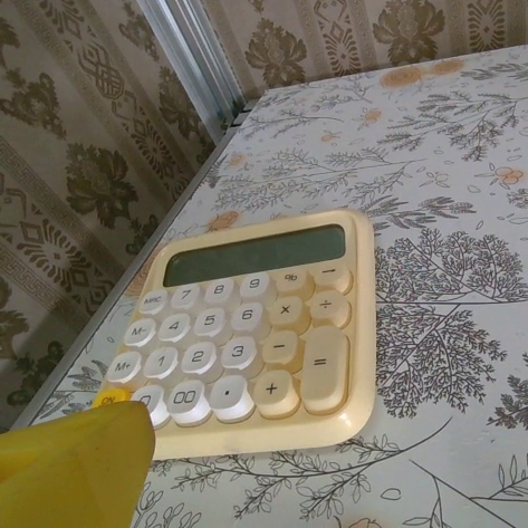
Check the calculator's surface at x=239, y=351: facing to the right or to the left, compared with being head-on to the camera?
Left
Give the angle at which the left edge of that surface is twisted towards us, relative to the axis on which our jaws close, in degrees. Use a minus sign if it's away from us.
-12
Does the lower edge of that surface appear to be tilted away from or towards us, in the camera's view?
Towards
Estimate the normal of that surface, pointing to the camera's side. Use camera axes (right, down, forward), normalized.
x=-0.38, y=-0.70, z=-0.60
